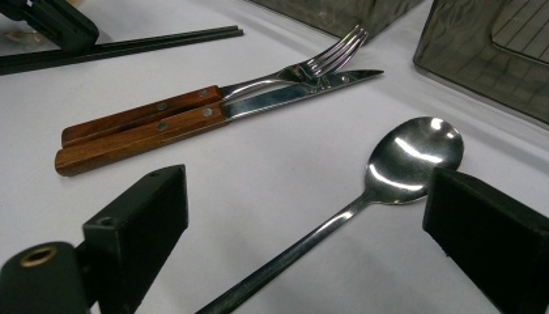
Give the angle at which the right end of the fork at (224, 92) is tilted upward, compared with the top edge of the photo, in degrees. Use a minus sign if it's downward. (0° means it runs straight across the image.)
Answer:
15
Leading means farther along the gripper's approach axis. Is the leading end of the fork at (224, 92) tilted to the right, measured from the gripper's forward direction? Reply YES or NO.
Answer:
YES
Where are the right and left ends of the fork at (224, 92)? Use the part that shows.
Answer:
(371, 52) and (59, 138)
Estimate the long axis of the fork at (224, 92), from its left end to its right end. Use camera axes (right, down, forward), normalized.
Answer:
[0.93, -0.31, 0.19]
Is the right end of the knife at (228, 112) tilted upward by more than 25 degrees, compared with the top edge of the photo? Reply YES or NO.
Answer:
NO
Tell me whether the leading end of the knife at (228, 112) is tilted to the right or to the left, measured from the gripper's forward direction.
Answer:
right
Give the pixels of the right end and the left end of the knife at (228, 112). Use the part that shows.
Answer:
(381, 67) and (54, 164)
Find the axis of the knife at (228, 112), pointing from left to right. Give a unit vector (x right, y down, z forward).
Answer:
[0.93, -0.31, 0.17]
